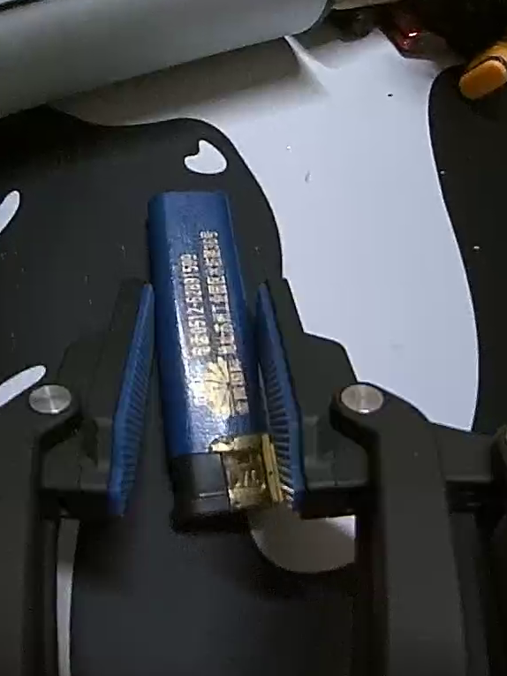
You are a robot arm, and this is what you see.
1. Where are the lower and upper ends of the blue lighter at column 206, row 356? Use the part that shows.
column 230, row 519 and column 184, row 190
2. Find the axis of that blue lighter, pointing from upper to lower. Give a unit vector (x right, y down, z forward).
x=0.17, y=0.94, z=-0.30
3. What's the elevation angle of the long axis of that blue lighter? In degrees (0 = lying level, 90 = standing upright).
1 degree
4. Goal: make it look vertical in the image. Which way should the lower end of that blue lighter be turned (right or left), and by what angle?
Turn it left by 8 degrees
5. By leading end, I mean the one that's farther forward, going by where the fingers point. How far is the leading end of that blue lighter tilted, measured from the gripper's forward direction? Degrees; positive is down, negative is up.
-37
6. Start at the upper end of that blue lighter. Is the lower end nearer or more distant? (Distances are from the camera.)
Nearer
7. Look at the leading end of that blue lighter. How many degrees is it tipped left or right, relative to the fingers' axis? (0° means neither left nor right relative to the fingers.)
Left by 9 degrees
